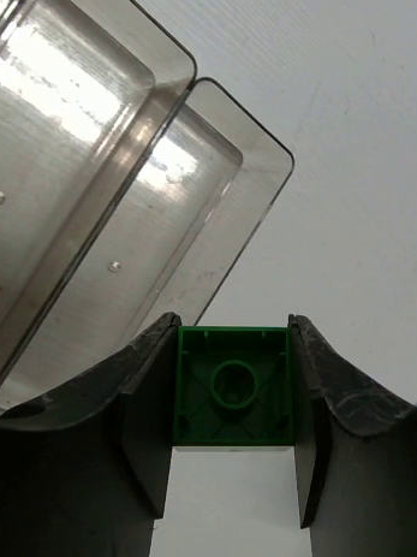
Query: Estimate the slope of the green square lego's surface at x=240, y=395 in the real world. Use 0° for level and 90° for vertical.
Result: 49 degrees
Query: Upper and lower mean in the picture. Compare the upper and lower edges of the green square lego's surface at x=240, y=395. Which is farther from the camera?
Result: Upper
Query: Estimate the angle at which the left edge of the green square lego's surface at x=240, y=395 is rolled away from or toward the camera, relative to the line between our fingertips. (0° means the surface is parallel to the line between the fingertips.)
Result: Toward by 4 degrees
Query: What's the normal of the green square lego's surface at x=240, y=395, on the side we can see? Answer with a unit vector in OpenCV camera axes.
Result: [-0.03, -0.43, -0.90]
